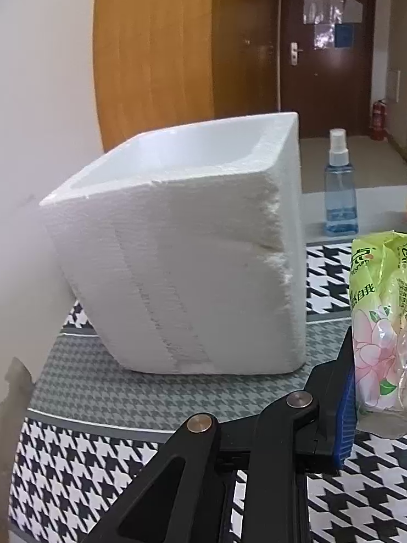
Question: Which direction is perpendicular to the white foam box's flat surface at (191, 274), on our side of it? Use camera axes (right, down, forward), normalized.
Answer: [-0.25, 0.59, -0.77]

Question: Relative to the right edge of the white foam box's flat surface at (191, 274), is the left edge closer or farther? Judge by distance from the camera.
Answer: farther

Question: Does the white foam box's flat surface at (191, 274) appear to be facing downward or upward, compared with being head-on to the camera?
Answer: down

